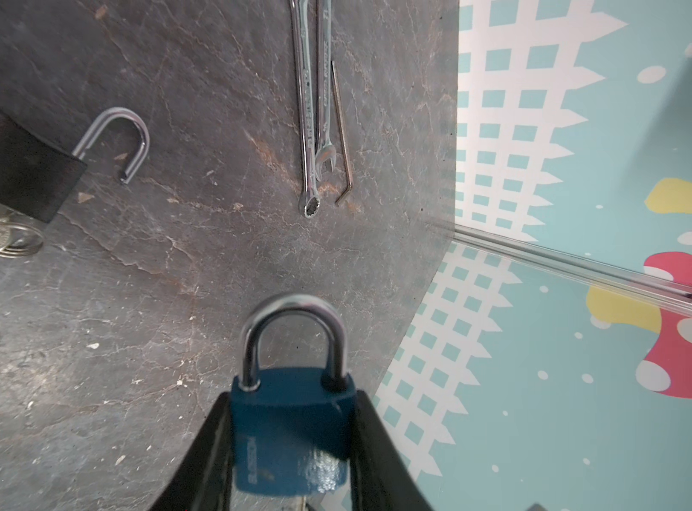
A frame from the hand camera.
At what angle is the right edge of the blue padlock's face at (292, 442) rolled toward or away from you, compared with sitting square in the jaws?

Away by 1 degree.

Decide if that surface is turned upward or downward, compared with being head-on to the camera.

Down.

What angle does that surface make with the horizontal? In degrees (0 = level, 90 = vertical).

46 degrees.

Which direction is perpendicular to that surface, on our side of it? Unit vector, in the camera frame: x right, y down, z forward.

[0.22, 0.25, -0.94]

